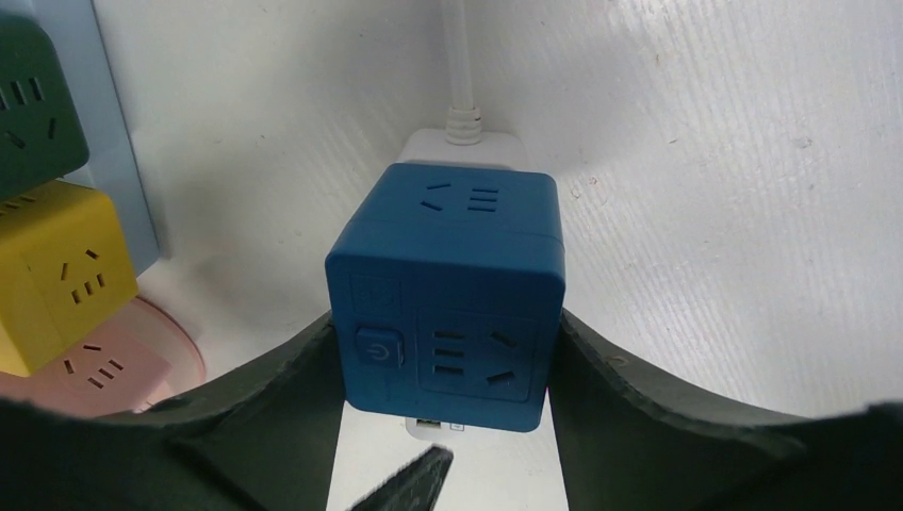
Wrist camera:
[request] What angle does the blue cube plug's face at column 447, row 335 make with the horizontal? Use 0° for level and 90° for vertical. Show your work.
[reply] Normal (right, down, forward): x=-0.13, y=0.51, z=-0.85
Up: x=-0.19, y=0.53, z=-0.83
Result: 4°.
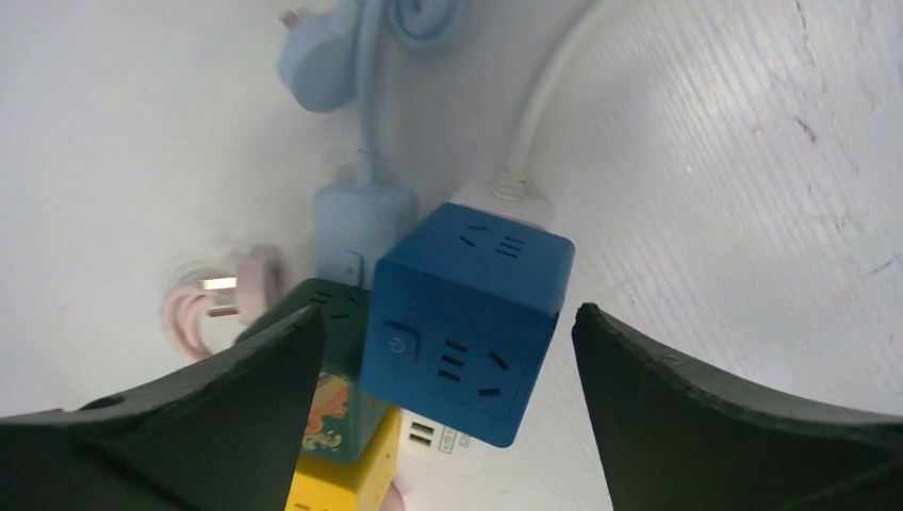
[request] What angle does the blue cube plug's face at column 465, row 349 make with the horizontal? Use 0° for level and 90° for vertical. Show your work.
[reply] Normal (right, down, forward): x=-0.29, y=0.39, z=-0.87
Up: x=-0.25, y=0.41, z=-0.88
Result: 2°.
